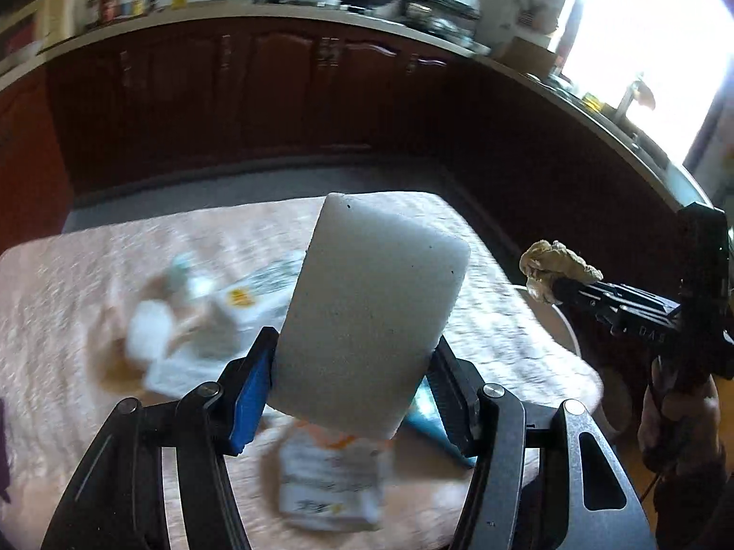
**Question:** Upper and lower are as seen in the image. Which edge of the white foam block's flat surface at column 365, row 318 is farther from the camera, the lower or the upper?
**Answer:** lower

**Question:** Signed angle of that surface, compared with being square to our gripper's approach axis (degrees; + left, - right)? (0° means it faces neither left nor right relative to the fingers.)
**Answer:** 4

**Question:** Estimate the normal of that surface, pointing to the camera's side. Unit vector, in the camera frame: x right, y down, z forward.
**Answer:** x=0.01, y=0.08, z=-1.00

